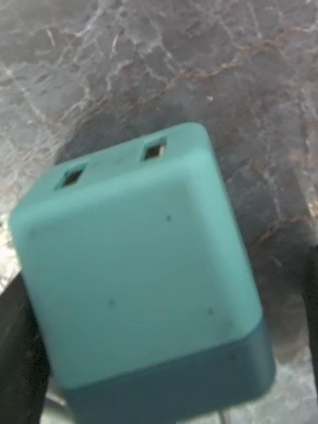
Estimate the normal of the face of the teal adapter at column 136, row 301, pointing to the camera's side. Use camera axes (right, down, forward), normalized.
[-0.06, 0.37, -0.93]
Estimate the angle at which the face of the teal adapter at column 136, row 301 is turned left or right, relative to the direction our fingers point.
1 degree left
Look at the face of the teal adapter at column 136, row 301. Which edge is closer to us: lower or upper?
upper
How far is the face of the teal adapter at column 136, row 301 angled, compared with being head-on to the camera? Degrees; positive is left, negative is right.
7
